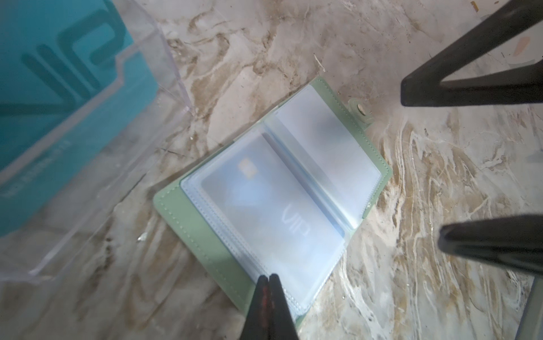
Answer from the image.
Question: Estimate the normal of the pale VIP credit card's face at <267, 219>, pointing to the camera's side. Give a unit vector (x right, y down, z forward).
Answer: (0.36, -0.27, -0.90)

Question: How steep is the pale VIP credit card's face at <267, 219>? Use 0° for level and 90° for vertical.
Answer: 2°

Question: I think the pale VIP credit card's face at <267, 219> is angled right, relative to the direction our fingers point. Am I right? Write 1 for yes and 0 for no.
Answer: 1

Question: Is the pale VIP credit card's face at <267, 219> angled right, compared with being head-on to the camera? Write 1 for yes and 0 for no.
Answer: 1

